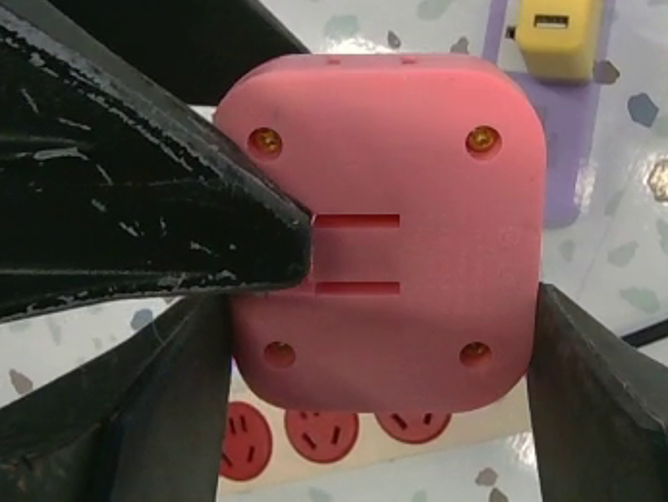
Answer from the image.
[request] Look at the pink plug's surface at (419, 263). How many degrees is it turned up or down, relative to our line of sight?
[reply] 24 degrees down
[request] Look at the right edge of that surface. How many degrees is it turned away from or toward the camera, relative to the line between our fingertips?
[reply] 2 degrees toward the camera
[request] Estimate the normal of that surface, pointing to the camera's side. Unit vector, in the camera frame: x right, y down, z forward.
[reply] x=-0.09, y=0.39, z=-0.91
